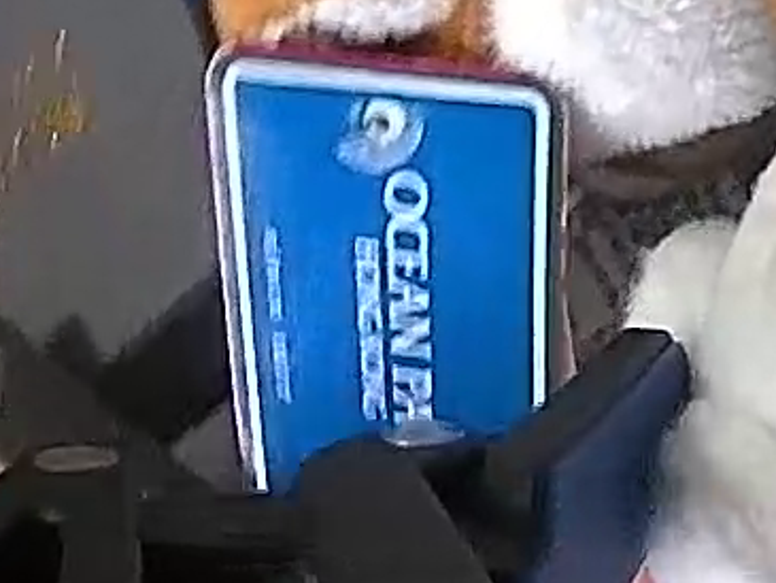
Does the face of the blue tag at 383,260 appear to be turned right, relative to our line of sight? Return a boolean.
False
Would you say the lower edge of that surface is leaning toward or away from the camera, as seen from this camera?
Away from the camera.
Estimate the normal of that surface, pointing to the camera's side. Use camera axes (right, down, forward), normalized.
x=-0.27, y=0.34, z=-0.90
